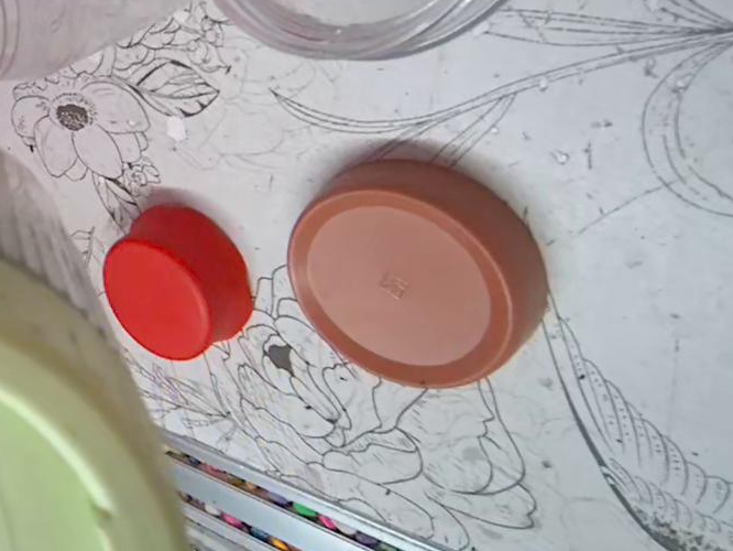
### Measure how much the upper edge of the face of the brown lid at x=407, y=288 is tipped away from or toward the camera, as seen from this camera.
30° toward the camera.

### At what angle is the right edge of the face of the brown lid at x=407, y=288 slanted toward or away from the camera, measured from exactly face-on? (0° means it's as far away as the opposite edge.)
25° toward the camera.

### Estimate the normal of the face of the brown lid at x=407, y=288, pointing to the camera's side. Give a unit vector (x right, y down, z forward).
x=-0.41, y=0.45, z=-0.79

